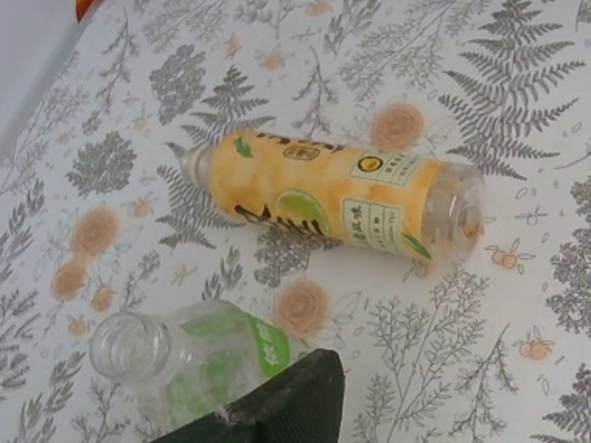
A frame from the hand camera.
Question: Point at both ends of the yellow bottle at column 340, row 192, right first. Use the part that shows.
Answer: column 484, row 218 and column 182, row 164

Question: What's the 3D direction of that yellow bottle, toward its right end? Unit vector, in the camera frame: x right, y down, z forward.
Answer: [0.82, 0.16, -0.54]

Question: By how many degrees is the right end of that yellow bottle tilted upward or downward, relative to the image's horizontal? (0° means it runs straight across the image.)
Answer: down by 10°

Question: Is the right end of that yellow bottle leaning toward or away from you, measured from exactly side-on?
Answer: toward

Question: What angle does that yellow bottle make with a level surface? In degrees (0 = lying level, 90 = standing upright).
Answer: 1°

